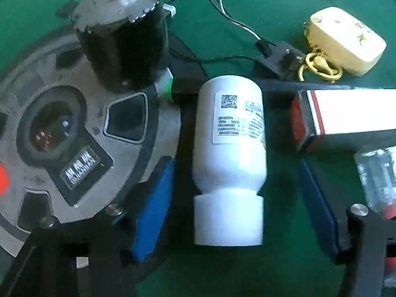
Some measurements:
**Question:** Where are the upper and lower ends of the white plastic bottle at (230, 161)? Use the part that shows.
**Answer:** (231, 75) and (229, 246)

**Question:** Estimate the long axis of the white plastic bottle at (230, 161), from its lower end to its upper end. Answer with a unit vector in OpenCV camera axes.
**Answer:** x=0.06, y=-0.97, z=0.25

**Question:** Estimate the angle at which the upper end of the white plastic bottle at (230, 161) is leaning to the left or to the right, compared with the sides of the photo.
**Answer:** Right by 1°.

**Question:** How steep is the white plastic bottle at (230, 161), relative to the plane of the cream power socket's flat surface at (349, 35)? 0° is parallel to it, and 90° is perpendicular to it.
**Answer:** 8°.

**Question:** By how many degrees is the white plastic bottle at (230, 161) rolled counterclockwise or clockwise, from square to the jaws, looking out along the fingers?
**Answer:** 0°.

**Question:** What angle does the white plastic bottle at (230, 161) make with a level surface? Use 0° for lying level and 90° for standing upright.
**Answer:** 8°.

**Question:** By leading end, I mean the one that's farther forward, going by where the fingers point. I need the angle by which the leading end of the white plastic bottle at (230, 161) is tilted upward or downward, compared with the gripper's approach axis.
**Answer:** Up by 49°.

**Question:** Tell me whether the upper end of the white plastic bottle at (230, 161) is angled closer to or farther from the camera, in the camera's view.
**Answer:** Farther.

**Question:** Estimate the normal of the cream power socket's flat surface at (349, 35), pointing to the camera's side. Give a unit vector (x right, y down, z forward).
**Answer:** x=-0.11, y=-0.39, z=-0.91

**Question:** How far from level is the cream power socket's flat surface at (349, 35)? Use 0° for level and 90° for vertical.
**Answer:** 2°.

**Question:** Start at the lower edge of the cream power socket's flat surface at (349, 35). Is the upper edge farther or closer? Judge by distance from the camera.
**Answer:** Farther.

